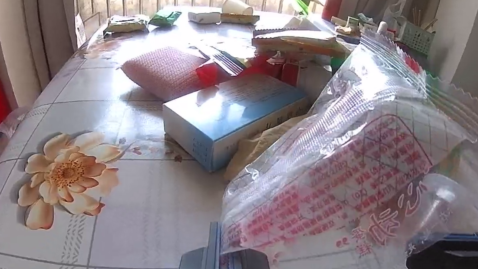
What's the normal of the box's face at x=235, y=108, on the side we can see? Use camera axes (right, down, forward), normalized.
[0.12, -0.78, -0.62]
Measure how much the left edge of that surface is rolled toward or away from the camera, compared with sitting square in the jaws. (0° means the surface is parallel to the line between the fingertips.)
4° toward the camera
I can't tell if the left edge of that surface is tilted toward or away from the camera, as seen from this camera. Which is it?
Toward the camera
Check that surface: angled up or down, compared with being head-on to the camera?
Up
